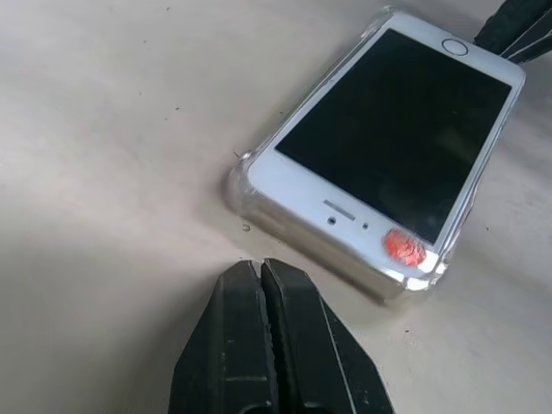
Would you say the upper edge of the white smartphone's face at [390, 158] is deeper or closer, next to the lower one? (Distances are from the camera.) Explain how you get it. Normal (right, down, forward): (0.26, -0.57, -0.78)
Result: deeper
